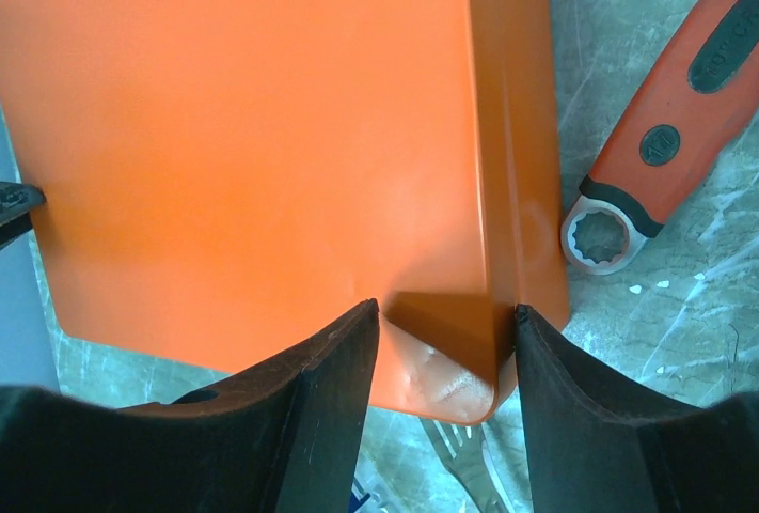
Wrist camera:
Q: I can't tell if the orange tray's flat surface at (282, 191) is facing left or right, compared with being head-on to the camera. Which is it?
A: left
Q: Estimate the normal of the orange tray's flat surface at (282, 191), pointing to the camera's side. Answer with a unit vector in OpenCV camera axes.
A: (-0.63, 0.16, -0.76)
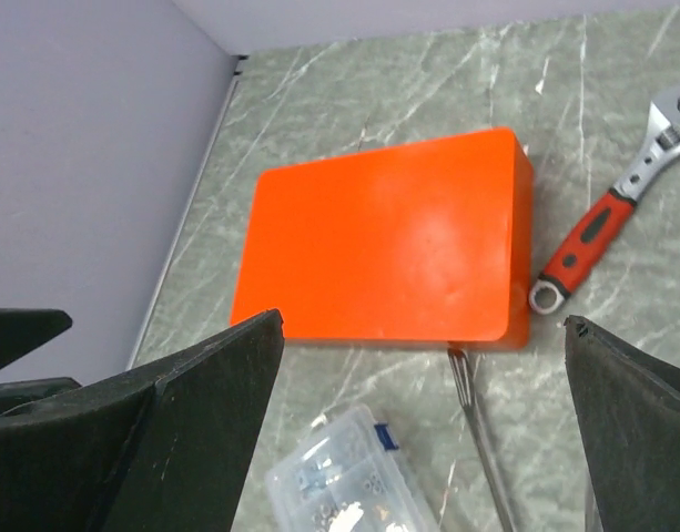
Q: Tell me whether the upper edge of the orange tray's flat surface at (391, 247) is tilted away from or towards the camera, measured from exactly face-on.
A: away from the camera
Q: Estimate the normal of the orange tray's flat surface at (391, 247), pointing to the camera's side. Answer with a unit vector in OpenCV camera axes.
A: (-0.59, -0.29, -0.76)
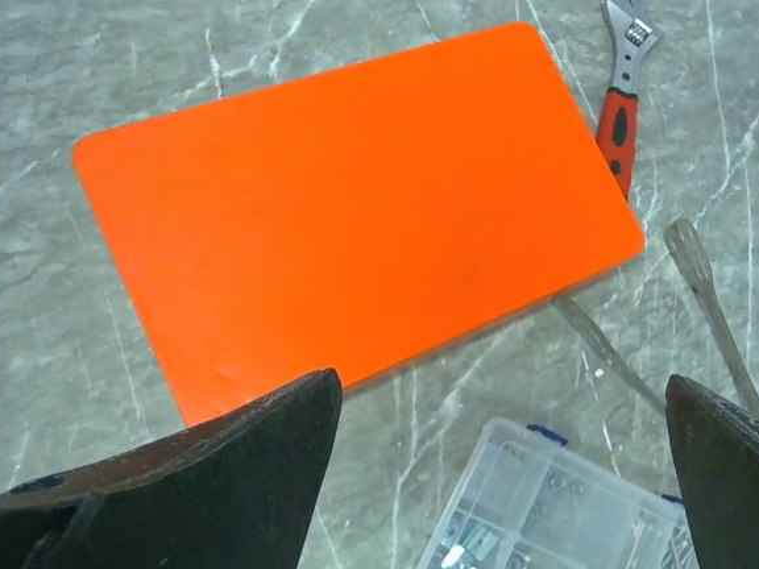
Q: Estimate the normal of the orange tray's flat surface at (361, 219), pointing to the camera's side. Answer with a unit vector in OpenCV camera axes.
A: (0.02, -0.27, -0.96)
